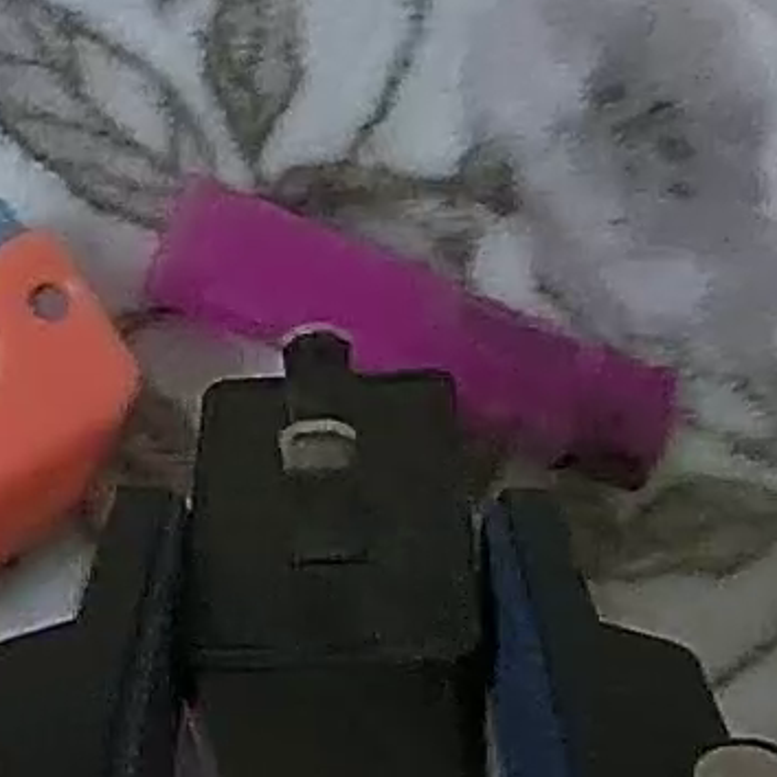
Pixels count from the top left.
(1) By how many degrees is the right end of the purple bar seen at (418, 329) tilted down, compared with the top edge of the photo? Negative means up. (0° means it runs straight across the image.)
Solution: 24
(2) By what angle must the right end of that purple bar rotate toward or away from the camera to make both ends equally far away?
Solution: turn it toward the camera by 14 deg
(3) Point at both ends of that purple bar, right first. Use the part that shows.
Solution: (668, 436) and (169, 219)
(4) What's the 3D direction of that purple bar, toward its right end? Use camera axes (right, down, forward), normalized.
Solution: [0.89, 0.38, 0.24]
